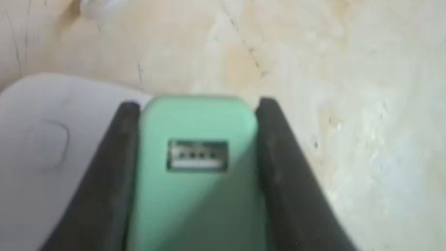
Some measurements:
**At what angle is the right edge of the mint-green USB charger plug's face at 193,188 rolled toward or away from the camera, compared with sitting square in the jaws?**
5 degrees away

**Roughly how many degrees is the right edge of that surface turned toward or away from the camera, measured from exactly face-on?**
5 degrees away

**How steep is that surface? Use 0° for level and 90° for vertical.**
5 degrees

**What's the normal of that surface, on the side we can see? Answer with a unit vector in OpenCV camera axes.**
x=0.16, y=0.03, z=-0.99

